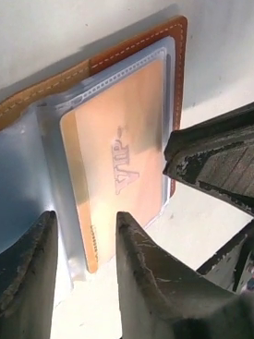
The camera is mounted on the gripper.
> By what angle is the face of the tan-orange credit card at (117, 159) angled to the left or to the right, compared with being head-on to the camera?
to the right by 53°
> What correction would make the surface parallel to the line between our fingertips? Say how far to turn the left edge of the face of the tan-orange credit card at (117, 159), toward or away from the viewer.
turn it away from the viewer by 46°
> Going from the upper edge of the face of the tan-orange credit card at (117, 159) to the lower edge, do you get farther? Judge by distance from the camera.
yes
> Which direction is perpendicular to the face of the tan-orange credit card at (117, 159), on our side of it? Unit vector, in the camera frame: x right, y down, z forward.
(0.77, 0.33, -0.54)
